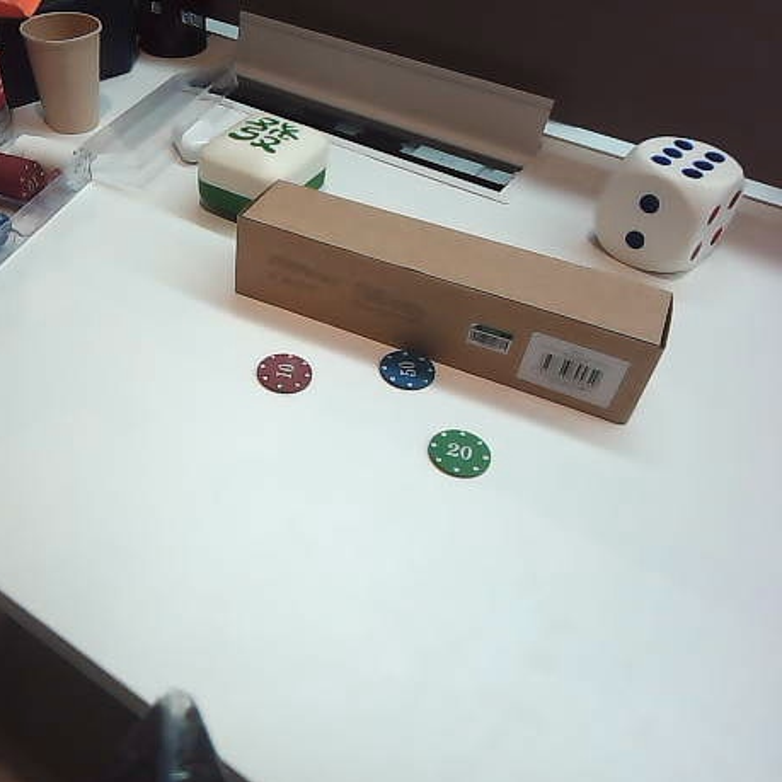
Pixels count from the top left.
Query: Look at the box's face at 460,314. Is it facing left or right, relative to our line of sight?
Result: Left.
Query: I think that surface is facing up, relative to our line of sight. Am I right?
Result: Nope.
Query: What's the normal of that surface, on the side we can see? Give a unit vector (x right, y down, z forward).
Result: [-0.33, 0.57, -0.75]
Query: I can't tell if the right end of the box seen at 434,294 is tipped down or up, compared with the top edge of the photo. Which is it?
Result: Down.
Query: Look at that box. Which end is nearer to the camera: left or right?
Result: Right.
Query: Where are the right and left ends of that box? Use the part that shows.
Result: 653,369 and 237,226
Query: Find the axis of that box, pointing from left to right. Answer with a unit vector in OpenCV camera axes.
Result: [0.92, 0.37, -0.15]
